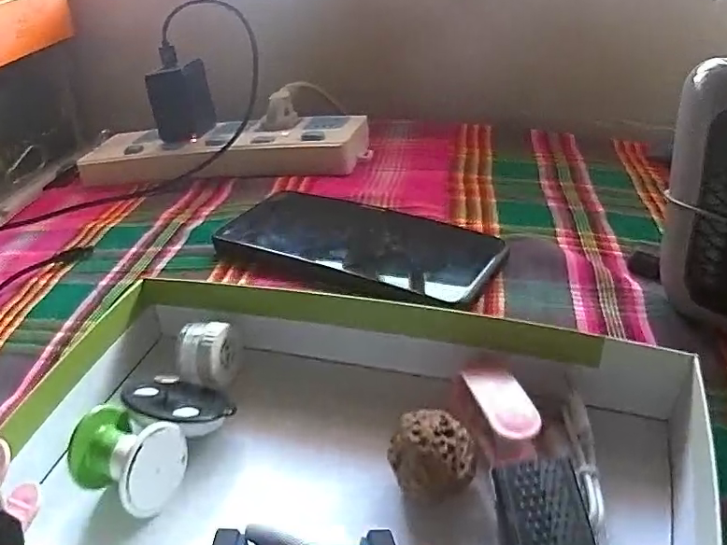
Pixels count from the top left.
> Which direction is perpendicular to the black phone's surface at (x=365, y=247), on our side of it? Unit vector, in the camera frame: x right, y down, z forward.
(-0.05, -0.84, -0.54)
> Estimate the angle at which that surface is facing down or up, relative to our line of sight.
60° up.
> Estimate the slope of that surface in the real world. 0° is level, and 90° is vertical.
1°.
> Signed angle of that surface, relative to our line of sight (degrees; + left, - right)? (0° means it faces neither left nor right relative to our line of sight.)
6
